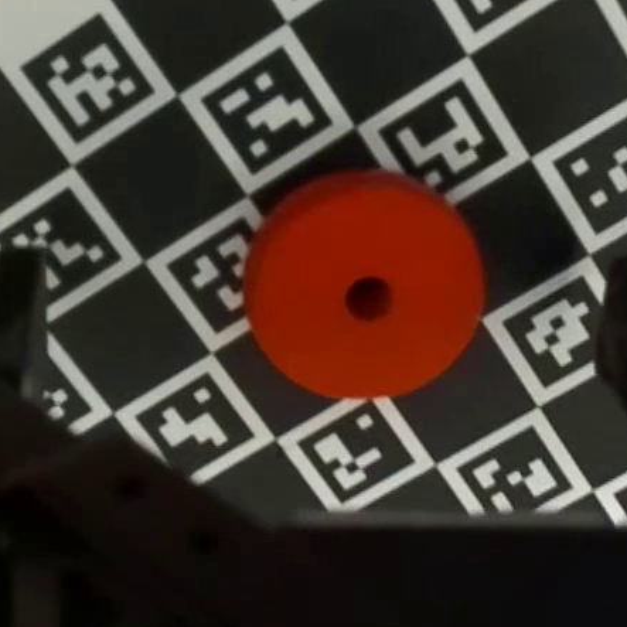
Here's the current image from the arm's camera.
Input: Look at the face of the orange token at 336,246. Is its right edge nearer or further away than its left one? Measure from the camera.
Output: Further away.
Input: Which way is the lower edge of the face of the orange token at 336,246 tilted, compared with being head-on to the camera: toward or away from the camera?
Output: Away from the camera.
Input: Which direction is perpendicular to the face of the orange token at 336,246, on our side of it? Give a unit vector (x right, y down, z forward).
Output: [0.17, 0.48, -0.86]
